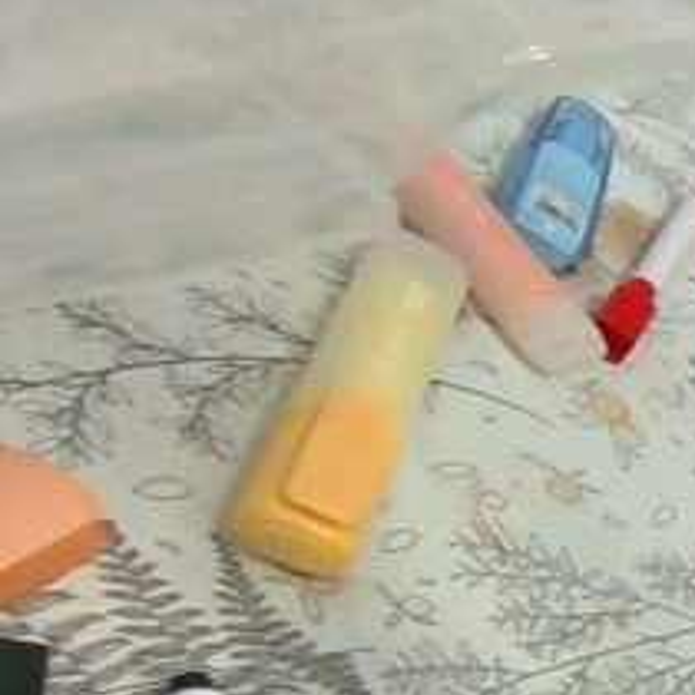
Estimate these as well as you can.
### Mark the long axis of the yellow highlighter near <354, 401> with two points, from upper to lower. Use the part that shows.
<430, 242> and <277, 564>

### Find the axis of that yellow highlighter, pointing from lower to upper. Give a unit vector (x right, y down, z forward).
[0.26, -0.57, 0.78]

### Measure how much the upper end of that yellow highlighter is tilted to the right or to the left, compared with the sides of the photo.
To the right by 25 degrees

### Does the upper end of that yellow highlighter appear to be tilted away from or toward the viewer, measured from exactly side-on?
Away from the viewer

